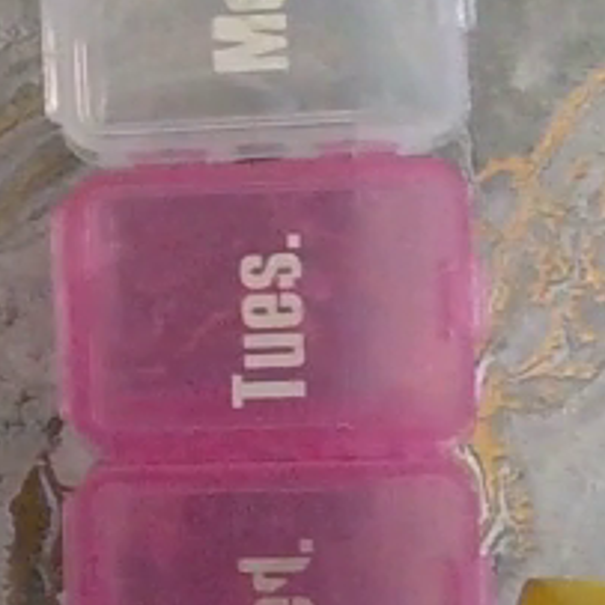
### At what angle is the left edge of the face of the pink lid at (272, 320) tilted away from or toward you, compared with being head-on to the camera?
3 degrees toward

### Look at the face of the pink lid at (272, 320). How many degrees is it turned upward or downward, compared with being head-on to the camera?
7 degrees down

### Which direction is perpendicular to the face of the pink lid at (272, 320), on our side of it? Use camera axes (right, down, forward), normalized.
[0.07, 0.11, -0.99]

